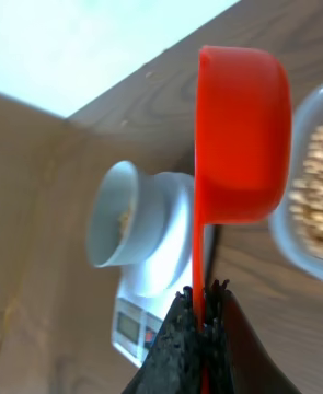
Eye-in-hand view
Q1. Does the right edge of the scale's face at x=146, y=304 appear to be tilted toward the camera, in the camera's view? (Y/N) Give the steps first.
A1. Normal (right, down, forward): x=-0.86, y=-0.13, z=-0.49
Result: Y

